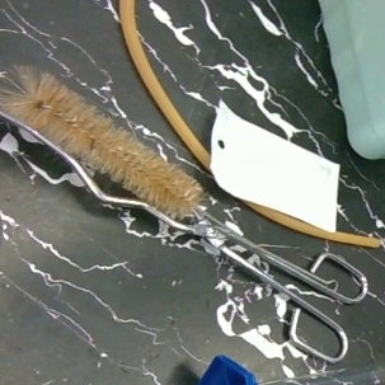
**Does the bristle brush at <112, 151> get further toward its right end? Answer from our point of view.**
yep

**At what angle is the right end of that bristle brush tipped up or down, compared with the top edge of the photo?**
down by 34 degrees

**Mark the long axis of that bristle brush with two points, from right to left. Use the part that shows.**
<197, 209> and <3, 79>

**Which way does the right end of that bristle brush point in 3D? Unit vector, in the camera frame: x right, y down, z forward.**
(0.77, 0.59, 0.25)

